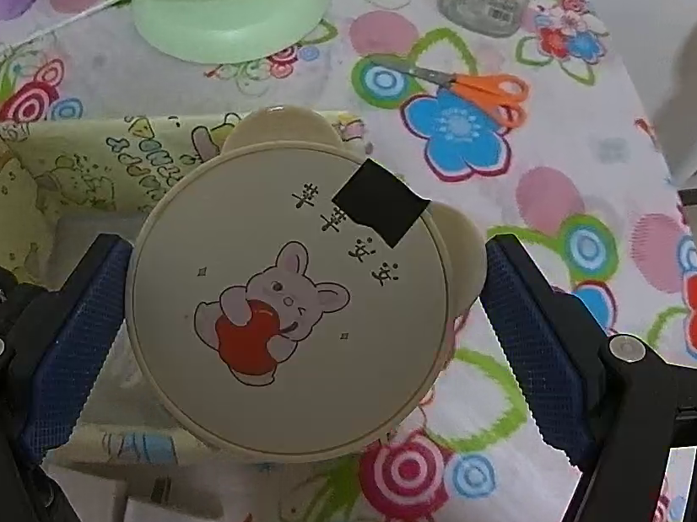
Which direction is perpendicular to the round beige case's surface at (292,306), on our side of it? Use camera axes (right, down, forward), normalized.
(0.06, -0.04, -1.00)
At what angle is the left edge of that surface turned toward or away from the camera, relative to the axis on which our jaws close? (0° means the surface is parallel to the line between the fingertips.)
1 degree away from the camera
